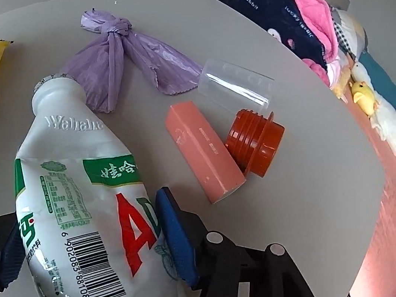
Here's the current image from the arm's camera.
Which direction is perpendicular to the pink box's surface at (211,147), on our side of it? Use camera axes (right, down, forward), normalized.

[0.29, -0.52, -0.80]

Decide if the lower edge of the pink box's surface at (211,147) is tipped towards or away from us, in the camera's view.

towards us

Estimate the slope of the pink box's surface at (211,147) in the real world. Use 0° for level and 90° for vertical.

3°

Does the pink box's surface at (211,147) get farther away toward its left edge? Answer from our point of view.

no

